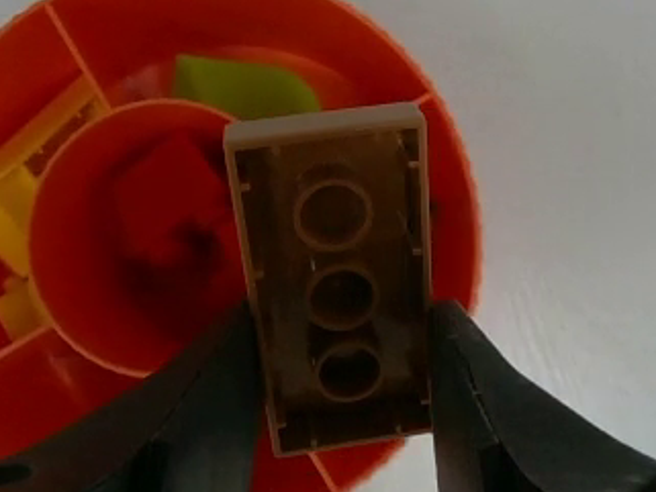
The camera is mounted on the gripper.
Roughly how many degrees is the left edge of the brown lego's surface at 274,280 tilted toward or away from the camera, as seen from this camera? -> 0 degrees
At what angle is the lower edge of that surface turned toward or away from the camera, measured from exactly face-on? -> 28 degrees away from the camera
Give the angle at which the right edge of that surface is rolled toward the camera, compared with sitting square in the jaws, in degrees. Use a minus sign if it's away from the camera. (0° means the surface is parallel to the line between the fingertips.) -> -6
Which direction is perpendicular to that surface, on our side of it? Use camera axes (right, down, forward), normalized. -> (0.06, 0.43, -0.90)
